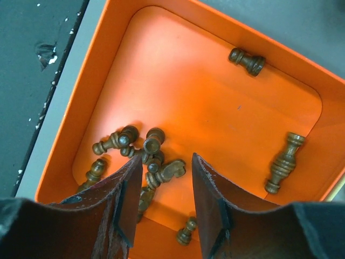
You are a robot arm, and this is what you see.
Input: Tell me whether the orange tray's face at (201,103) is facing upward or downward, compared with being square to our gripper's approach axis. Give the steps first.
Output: Normal (right, down, forward): [-0.05, 0.23, -0.97]
Fingers: [0.00, -0.76, 0.65]
Result: up
